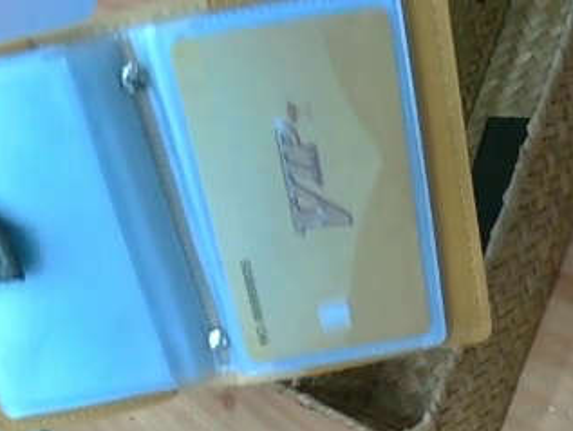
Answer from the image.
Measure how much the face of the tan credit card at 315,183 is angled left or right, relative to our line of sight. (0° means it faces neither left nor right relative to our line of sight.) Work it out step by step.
Normal (right, down, forward): x=-0.05, y=0.24, z=-0.97
Result: 1 deg left

